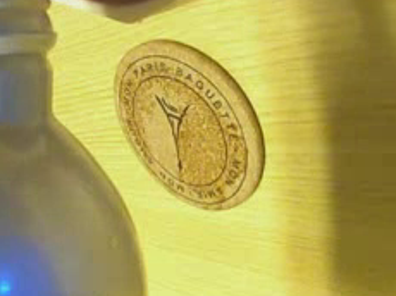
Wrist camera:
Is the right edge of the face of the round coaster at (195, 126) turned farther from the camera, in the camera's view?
no
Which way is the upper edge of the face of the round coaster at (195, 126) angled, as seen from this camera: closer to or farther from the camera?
closer to the camera
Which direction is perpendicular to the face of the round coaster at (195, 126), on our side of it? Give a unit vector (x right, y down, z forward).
[-0.67, 0.42, -0.62]
